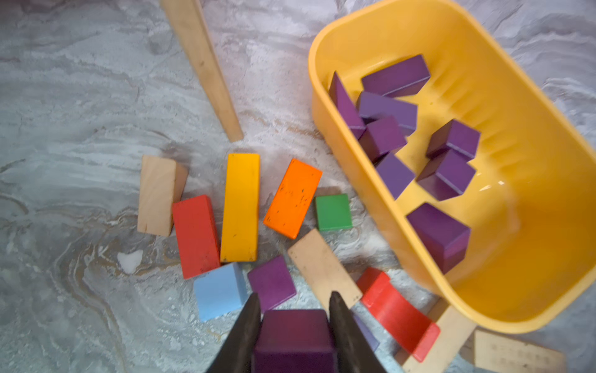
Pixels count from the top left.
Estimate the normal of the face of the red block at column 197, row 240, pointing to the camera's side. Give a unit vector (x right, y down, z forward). x=0.07, y=-0.24, z=-0.97
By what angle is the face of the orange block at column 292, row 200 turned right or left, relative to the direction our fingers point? Right by 5 degrees
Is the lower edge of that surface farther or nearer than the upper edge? Nearer
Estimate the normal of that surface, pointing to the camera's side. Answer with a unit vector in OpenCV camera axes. x=0.08, y=-0.25, z=-0.97
